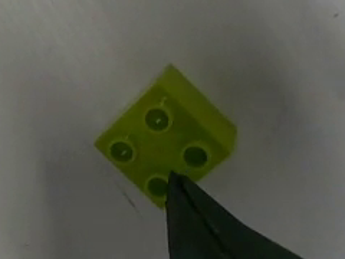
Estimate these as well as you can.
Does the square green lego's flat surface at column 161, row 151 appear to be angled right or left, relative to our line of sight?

Left

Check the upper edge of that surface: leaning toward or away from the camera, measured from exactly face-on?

Toward the camera

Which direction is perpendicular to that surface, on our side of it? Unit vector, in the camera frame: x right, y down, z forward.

x=-0.18, y=0.27, z=-0.95

